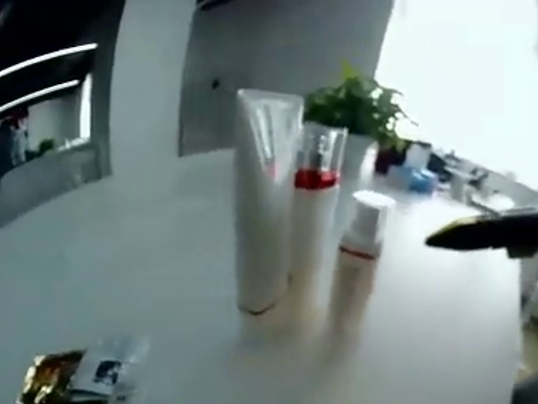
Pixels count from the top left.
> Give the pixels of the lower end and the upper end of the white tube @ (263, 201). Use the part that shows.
(264, 314) and (269, 90)
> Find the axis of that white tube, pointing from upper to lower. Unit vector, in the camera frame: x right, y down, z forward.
x=-0.01, y=0.96, z=0.28
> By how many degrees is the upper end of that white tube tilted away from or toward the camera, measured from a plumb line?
away from the camera by 1 degree
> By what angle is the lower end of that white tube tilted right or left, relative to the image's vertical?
left by 1 degree
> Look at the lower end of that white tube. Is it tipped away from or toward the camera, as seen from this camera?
away from the camera
